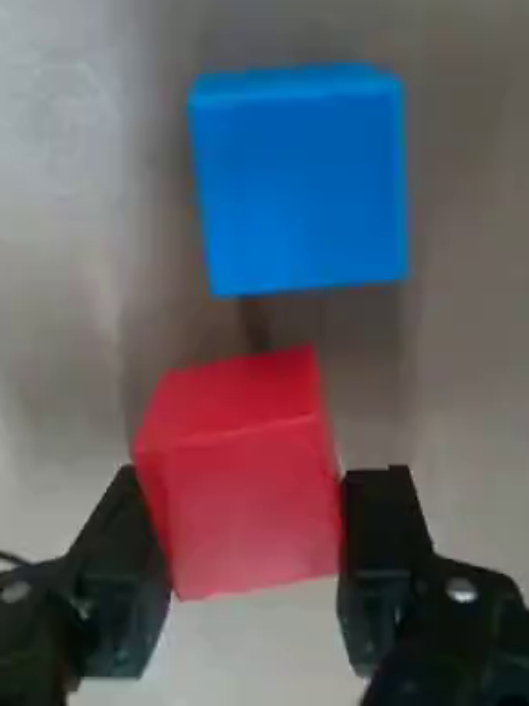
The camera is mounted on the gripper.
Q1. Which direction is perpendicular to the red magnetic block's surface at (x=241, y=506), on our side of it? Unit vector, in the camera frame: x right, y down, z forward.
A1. (-0.01, 0.32, -0.95)

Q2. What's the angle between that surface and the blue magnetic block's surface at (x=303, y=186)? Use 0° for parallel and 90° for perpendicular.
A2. 9°

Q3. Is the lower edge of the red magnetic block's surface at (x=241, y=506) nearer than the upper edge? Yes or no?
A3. no

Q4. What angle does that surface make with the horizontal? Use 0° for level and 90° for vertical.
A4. 9°

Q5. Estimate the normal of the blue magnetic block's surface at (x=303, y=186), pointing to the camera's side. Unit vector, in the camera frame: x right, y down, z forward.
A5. (0.04, 0.45, -0.89)

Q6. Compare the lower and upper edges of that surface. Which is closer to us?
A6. upper

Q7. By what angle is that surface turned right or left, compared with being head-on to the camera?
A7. right by 5°

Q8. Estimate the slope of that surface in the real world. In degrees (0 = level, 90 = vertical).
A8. 0°

